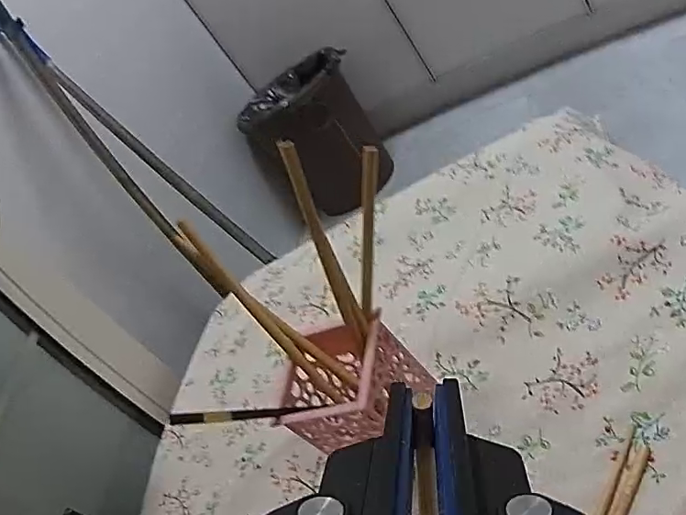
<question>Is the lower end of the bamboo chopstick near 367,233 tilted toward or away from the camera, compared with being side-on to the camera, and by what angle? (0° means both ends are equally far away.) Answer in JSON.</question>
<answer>{"direction": "away", "degrees": 19}</answer>
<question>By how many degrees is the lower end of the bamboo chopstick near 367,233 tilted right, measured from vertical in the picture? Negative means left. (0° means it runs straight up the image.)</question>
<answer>-1</answer>
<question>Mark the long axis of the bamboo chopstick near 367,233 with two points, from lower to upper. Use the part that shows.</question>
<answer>366,321 and 370,145</answer>
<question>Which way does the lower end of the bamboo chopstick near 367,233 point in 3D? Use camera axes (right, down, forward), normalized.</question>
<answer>[-0.01, 0.93, 0.36]</answer>
